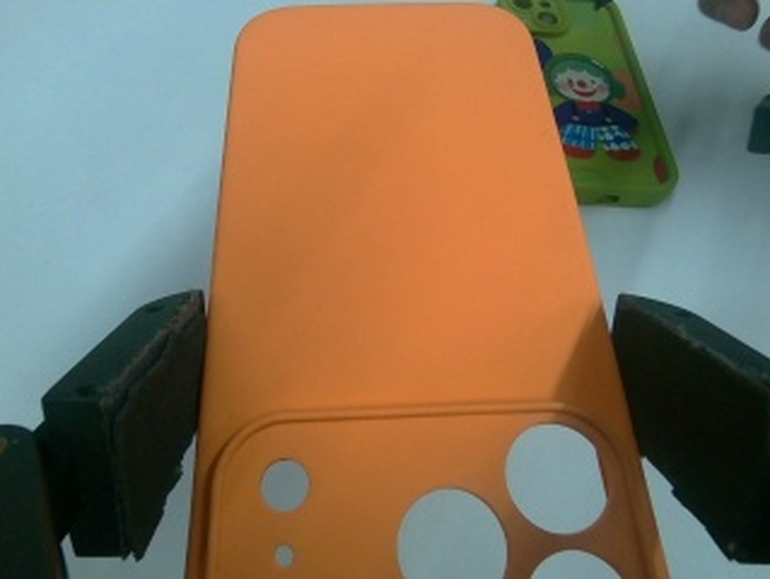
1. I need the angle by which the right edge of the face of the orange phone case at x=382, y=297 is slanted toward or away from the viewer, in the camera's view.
2° away.
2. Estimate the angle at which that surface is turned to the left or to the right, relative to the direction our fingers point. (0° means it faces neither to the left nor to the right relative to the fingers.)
1° left.
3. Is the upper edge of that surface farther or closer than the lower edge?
Farther.
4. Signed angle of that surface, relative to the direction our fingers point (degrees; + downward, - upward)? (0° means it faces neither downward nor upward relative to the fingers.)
-43
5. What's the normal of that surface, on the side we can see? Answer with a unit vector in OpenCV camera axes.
(0.03, -0.43, -0.90)
